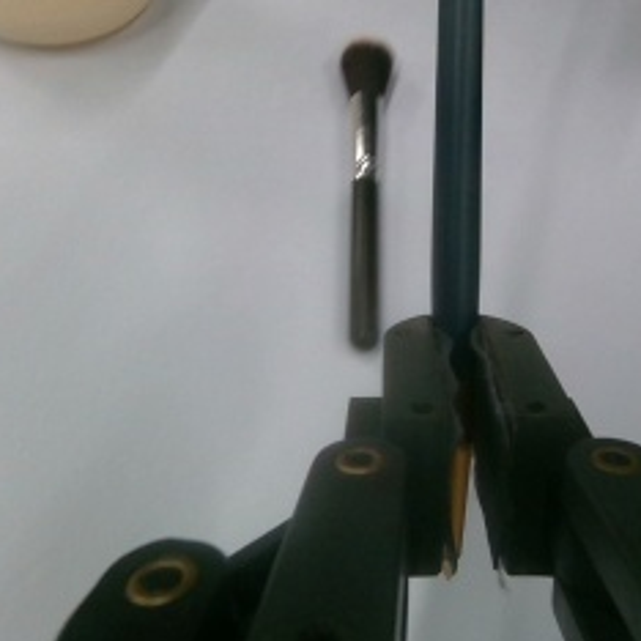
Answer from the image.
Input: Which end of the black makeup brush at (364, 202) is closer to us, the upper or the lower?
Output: lower
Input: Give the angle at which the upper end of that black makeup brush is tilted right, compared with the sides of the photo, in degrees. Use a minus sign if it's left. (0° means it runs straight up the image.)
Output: 1
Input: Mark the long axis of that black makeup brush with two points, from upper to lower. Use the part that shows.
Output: (366, 41) and (363, 349)
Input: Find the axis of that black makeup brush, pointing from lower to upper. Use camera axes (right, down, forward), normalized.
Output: x=0.04, y=-0.92, z=0.38
